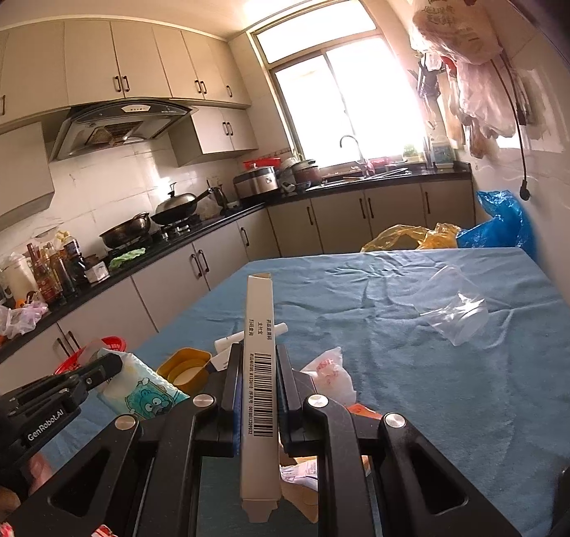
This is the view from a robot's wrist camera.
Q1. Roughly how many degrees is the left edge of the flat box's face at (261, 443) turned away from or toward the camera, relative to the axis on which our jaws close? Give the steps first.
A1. Normal (right, down, forward): (0.14, -0.78, -0.61)
Line between the fingertips: (0.99, 0.01, 0.12)
Result: toward by 4 deg

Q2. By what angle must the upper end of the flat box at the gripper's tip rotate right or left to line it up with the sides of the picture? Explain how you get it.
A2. Ends: upper (260, 275); lower (258, 522)
Result: turn it left by 1 deg

